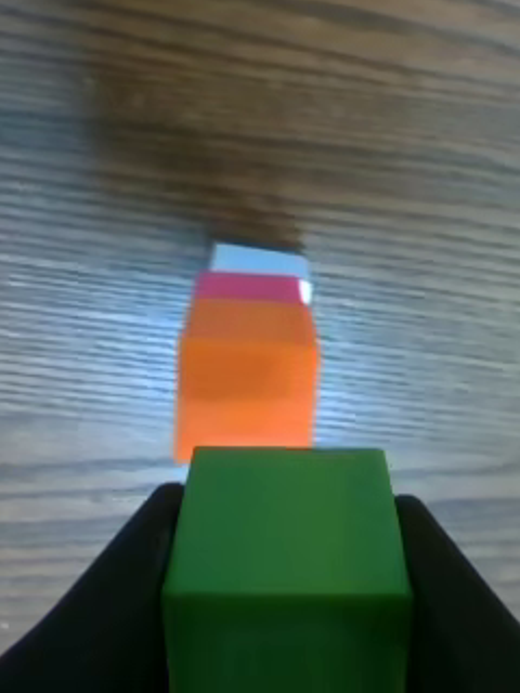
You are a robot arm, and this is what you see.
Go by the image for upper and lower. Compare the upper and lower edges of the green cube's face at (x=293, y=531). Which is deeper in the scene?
upper
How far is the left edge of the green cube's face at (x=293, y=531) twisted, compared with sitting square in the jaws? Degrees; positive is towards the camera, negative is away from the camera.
1
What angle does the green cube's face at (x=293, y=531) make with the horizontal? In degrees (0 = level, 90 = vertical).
77 degrees
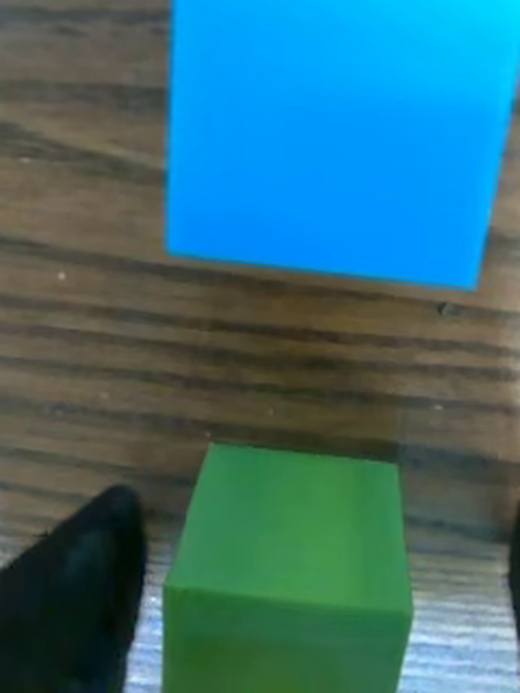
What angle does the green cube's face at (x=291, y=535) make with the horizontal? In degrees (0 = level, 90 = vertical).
90 degrees
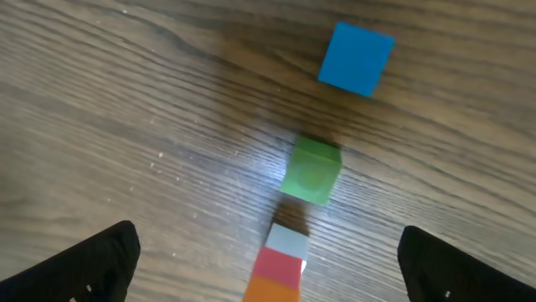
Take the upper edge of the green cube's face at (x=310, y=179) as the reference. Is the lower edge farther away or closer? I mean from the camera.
farther away
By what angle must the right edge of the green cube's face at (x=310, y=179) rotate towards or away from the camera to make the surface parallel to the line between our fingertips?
turn it away from the camera by 10 degrees
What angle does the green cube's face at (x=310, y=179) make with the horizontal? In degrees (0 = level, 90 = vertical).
0 degrees
